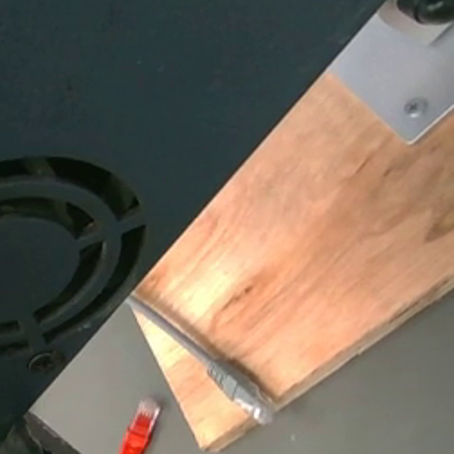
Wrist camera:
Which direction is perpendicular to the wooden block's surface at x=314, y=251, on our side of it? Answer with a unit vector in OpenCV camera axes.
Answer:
x=-0.63, y=-0.21, z=-0.74
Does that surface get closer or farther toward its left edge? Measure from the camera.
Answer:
Farther.
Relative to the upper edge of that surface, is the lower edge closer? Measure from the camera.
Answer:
Yes.
